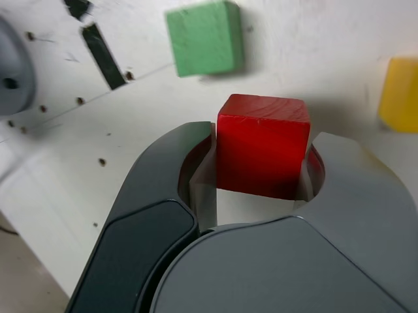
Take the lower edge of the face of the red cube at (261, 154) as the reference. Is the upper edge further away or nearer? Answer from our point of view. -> nearer
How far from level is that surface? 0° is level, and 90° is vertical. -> 4 degrees
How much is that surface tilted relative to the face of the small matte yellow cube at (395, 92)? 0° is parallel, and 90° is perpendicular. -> 88 degrees
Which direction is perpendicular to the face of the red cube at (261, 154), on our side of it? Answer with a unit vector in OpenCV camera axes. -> x=-0.30, y=0.36, z=-0.88
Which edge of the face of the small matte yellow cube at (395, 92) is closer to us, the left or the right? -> right
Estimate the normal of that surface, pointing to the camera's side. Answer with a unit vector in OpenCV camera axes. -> x=-0.97, y=-0.06, z=0.25
